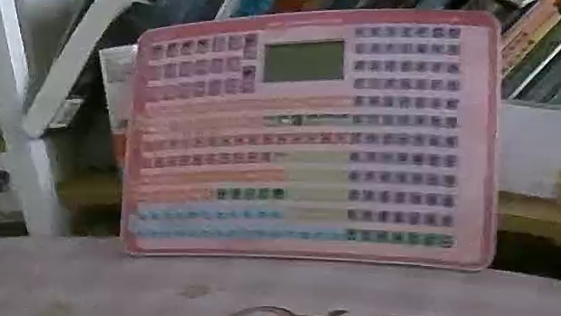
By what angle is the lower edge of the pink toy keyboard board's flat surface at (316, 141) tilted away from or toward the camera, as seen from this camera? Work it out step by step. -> Normal (right, down, forward): (-0.32, -0.21, -0.92)
Result: toward the camera by 14 deg
